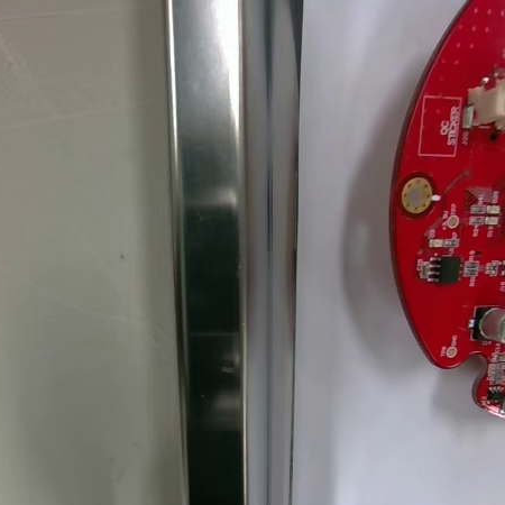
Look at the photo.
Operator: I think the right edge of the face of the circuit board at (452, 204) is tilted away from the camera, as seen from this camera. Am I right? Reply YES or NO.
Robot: YES
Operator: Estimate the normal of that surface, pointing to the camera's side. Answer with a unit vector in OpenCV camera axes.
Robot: [0.22, 0.04, -0.97]
